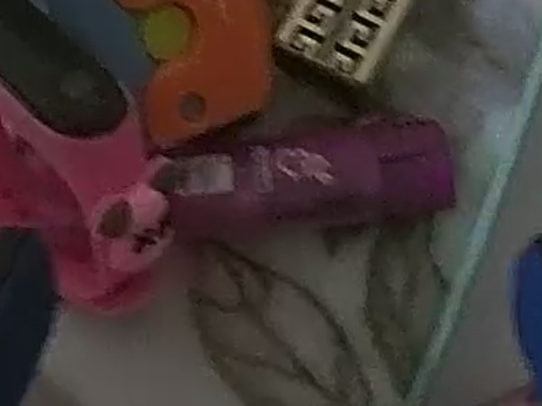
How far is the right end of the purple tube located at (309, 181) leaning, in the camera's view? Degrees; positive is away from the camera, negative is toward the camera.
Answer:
-1
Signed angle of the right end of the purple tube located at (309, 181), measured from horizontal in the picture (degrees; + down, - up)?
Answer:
-8
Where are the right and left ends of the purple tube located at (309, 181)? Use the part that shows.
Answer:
(452, 160) and (165, 199)
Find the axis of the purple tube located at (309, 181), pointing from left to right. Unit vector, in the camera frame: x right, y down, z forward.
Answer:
(0.99, -0.13, -0.06)
